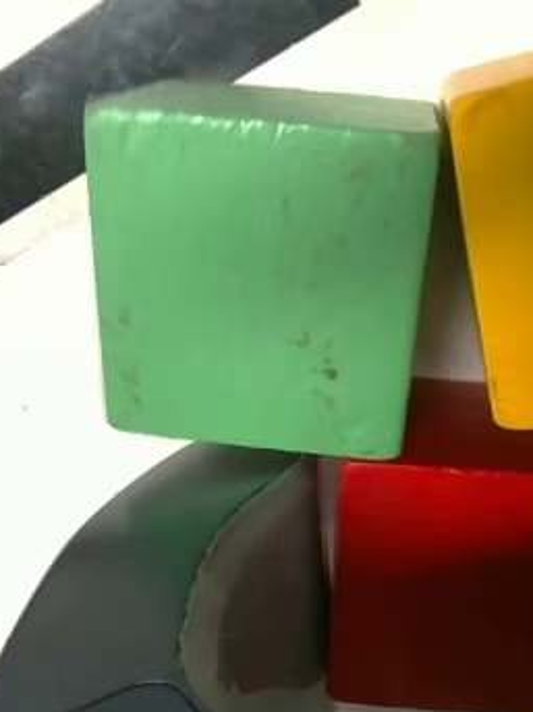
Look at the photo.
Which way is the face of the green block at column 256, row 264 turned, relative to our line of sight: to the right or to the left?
left
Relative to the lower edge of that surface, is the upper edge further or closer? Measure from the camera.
closer
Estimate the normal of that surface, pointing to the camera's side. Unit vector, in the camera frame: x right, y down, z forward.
[-0.17, 0.29, -0.94]
